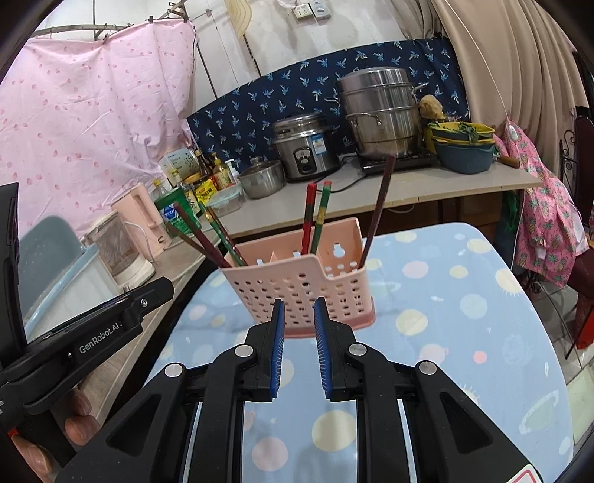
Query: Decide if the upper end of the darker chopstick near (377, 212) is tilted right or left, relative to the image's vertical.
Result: Right.
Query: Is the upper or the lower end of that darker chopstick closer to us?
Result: Upper.
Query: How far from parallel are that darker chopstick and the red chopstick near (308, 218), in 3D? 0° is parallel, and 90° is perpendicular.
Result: 2°.
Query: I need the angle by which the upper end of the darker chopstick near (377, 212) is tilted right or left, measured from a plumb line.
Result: Right by 23°.
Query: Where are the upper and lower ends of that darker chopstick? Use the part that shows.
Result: (392, 154) and (359, 269)
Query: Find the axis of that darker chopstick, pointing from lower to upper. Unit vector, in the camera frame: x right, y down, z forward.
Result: [0.06, -0.78, -0.62]
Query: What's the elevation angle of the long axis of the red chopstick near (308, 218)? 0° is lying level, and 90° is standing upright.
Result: 67°.
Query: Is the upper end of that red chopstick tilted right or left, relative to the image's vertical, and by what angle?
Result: Right by 6°.
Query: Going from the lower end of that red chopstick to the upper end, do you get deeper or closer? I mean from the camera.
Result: Closer.
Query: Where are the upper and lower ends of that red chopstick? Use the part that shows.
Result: (312, 182) and (304, 255)
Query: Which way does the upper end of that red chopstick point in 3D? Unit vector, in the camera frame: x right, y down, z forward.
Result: [0.07, -0.80, -0.59]
